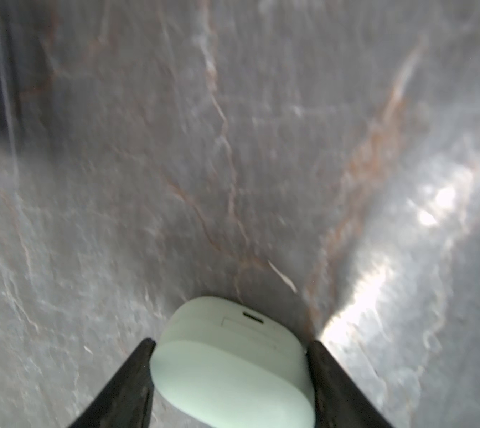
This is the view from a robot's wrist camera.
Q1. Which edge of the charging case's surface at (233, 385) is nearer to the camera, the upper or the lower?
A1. the upper edge

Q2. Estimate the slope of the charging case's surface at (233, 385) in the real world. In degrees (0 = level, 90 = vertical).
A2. 7 degrees

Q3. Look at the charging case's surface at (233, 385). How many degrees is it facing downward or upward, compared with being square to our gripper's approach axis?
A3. upward by 8 degrees

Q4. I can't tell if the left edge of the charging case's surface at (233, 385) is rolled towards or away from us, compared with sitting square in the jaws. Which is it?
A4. away from us

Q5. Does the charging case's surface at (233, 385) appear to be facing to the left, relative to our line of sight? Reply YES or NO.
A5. YES

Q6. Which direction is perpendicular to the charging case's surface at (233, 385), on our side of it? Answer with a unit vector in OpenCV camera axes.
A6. x=-0.17, y=0.31, z=-0.93

